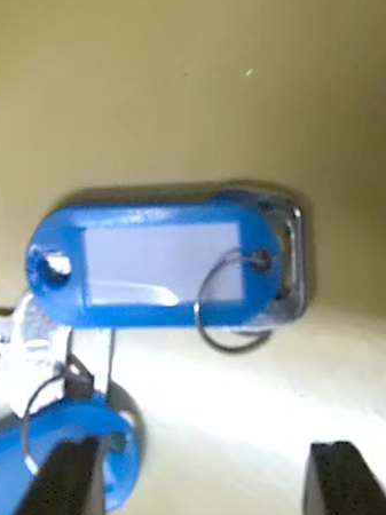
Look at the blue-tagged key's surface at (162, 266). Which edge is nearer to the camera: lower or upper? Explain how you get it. Normal (right, down, forward): [-0.18, 0.31, -0.93]
Result: upper
